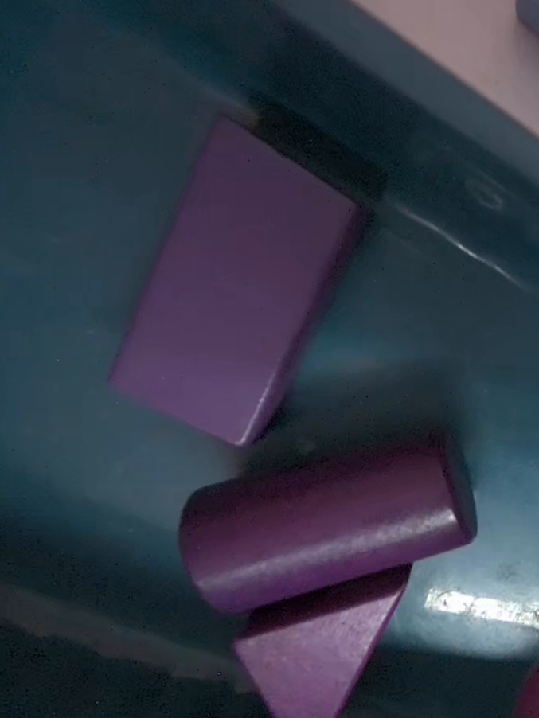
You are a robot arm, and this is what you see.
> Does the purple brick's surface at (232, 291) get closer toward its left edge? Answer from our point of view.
No
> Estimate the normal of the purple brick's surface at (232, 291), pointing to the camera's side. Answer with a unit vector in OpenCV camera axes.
x=-0.33, y=0.16, z=-0.93
